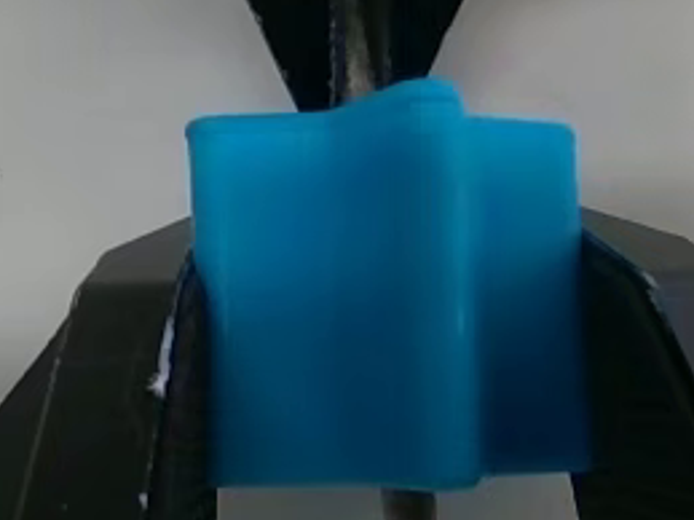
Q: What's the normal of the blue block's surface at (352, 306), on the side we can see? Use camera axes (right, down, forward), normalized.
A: [-0.23, -0.02, -0.97]
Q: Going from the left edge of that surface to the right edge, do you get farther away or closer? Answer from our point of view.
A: Closer
